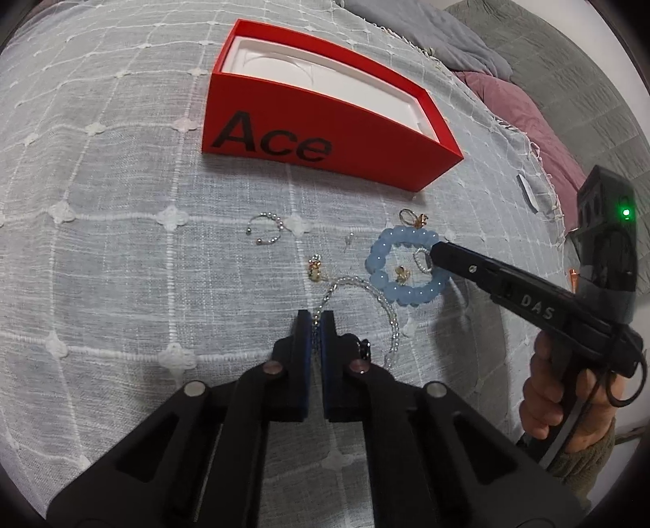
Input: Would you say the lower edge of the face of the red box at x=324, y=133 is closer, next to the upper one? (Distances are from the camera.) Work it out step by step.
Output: Normal (right, down, forward): x=0.11, y=0.96, z=-0.27
Result: No.
